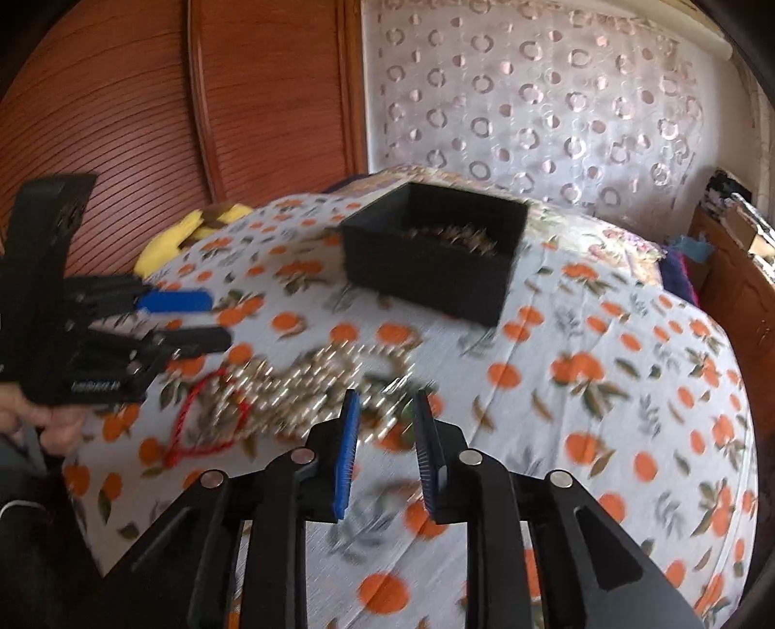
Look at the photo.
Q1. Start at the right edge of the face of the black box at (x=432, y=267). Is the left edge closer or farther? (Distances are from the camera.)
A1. farther

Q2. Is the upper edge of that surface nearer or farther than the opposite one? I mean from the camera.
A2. nearer

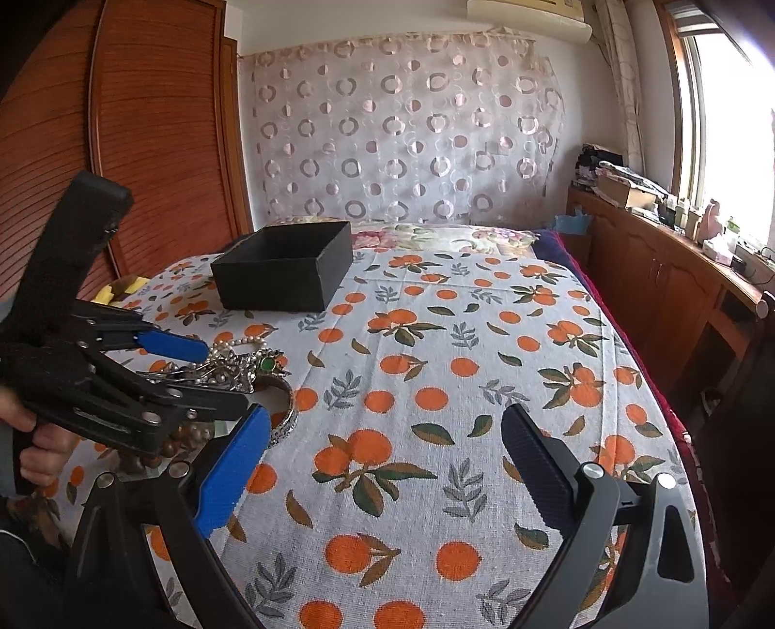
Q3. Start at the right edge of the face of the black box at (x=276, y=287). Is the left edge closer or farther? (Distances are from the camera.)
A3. farther

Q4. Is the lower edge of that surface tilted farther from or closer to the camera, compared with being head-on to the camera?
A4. farther

